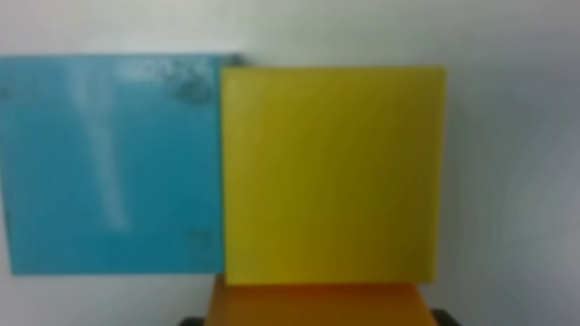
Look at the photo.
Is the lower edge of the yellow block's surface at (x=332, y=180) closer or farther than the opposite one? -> farther
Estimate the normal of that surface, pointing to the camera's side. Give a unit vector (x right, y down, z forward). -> x=0.02, y=0.12, z=-0.99
